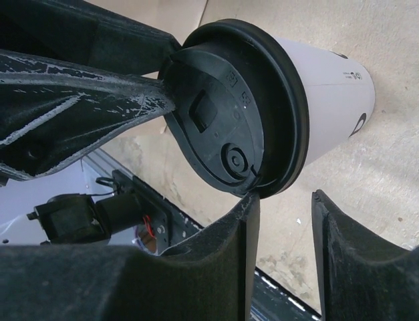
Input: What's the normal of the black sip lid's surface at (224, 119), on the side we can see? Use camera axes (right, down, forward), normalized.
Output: [-0.75, 0.37, -0.54]
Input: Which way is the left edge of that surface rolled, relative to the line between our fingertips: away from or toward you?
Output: away
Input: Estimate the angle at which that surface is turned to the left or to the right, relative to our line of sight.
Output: 49° left
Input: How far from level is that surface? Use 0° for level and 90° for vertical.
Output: 7°
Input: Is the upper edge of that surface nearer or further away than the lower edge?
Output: nearer
